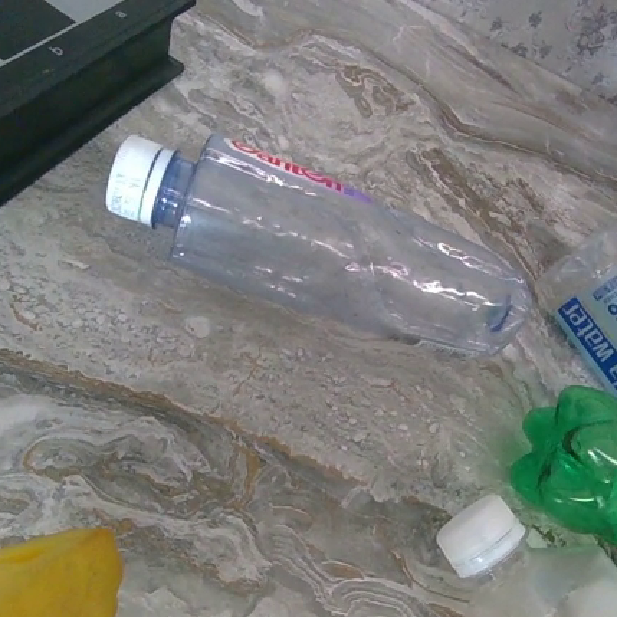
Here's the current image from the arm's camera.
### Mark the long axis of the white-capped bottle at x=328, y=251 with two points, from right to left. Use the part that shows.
x=523, y=324 and x=111, y=170

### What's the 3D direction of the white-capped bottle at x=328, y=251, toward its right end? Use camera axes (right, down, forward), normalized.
(0.94, 0.32, 0.14)

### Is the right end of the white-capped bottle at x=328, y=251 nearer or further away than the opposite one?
further away

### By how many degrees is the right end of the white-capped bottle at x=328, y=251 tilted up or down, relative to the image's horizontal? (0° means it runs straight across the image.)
21 deg down

